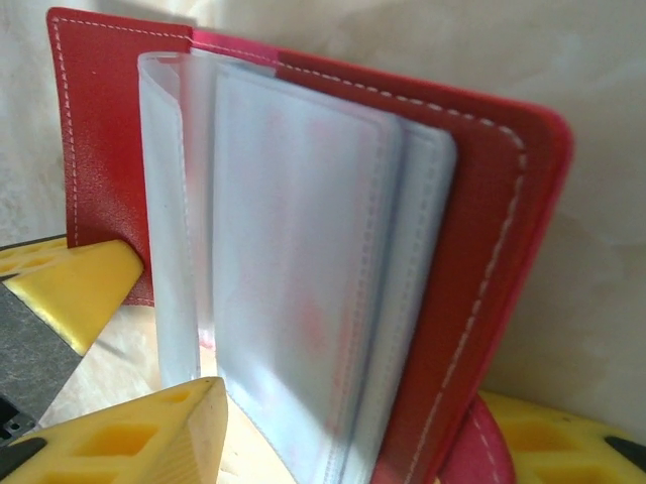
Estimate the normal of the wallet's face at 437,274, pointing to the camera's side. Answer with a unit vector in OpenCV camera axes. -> x=-0.66, y=0.25, z=-0.71
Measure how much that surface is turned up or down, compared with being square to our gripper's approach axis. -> up by 6°
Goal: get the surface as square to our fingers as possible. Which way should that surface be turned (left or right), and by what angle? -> turn it right by 42°
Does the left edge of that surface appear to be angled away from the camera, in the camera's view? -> yes
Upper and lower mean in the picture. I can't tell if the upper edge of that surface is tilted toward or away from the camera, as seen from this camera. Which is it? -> toward
